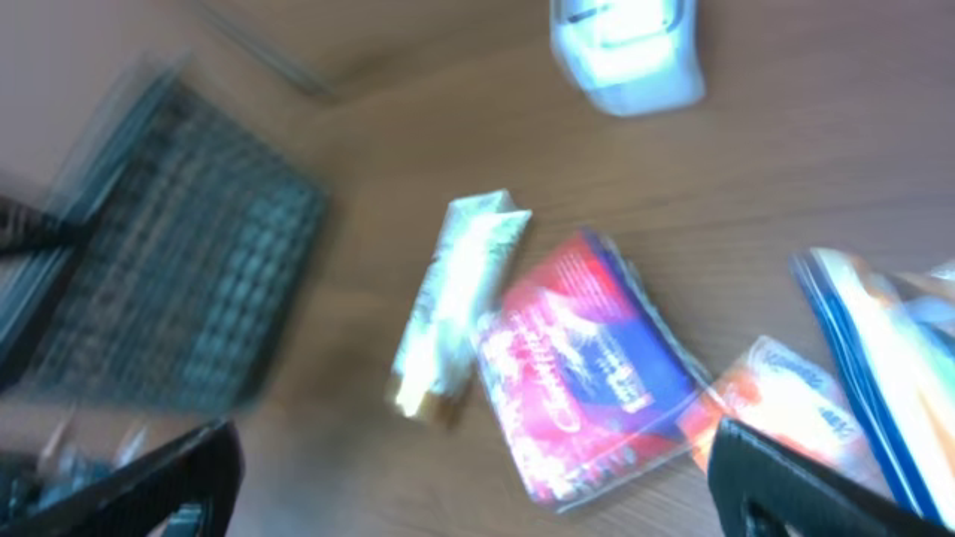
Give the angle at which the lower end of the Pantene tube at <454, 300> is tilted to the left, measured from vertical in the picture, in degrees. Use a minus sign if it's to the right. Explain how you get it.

Ends: lower <413, 419>; upper <493, 186>
Result: 19

